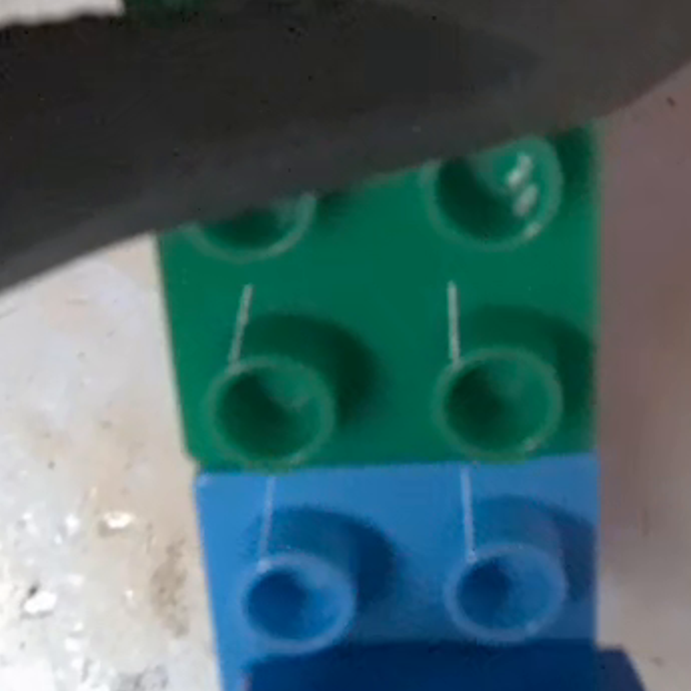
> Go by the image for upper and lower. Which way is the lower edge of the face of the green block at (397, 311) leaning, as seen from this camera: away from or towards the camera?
away
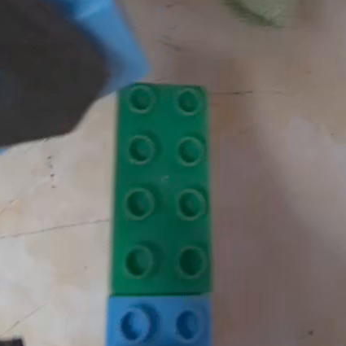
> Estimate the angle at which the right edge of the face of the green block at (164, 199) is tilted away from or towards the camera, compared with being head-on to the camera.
3 deg away
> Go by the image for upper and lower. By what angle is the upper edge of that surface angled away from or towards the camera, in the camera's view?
10 deg away
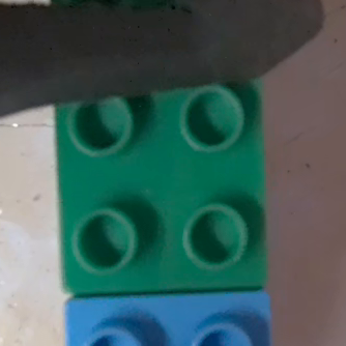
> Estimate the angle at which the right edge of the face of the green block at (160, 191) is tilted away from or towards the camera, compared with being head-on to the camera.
0 deg
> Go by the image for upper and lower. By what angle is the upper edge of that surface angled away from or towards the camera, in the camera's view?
0 deg
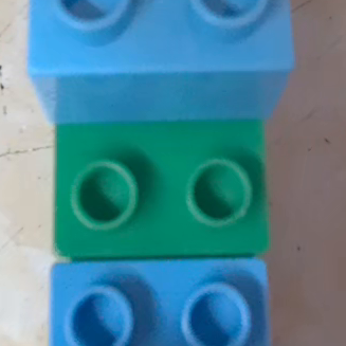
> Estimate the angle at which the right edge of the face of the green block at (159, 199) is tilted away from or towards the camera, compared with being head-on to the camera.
1 deg towards
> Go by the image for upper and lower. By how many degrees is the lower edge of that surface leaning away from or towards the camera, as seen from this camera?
4 deg towards
